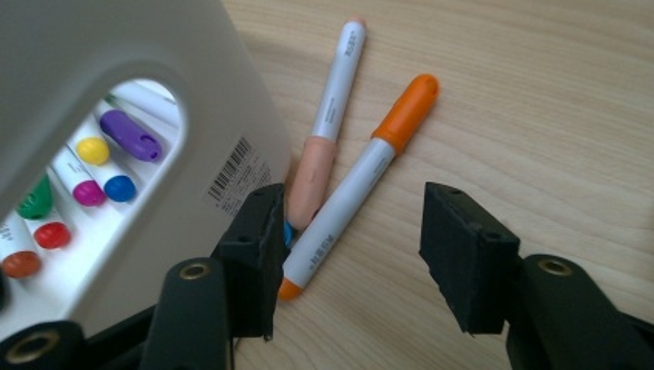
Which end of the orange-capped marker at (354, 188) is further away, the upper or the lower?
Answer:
upper
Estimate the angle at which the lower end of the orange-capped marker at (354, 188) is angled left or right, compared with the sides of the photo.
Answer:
35 degrees left
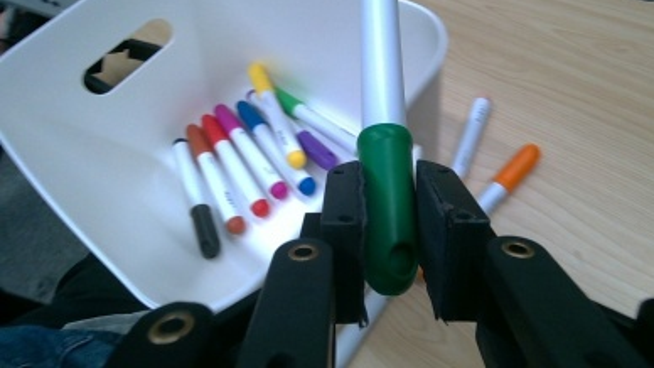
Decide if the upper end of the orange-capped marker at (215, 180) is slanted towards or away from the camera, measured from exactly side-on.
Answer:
away
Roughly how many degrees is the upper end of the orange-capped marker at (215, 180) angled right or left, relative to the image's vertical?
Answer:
25 degrees left
